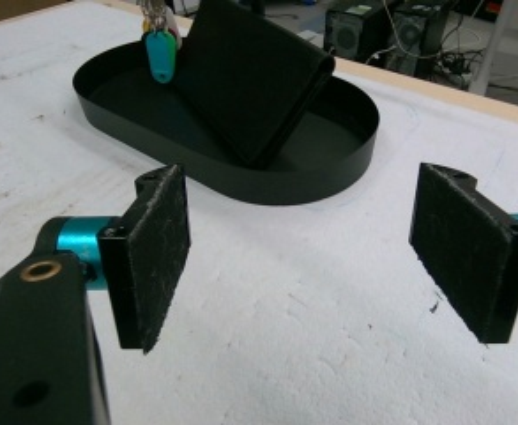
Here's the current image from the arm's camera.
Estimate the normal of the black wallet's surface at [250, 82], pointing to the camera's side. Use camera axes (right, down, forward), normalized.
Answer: (-0.69, -0.15, -0.71)
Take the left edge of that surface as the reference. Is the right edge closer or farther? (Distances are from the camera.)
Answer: Closer.
